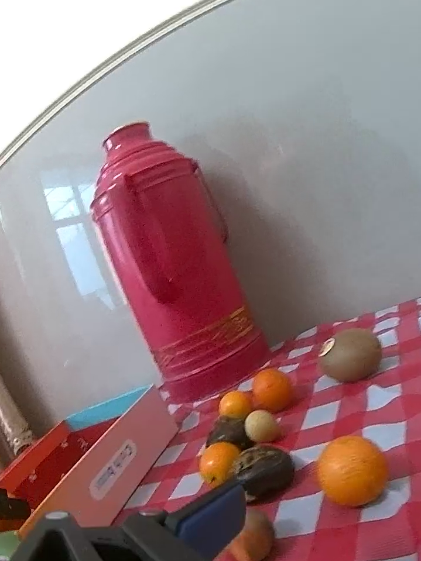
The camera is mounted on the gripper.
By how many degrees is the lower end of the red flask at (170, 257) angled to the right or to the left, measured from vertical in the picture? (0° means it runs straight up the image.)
to the right by 20 deg

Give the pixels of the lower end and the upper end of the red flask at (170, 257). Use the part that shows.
(225, 389) and (127, 123)

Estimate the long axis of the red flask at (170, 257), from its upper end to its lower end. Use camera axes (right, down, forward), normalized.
[0.38, 0.92, 0.05]

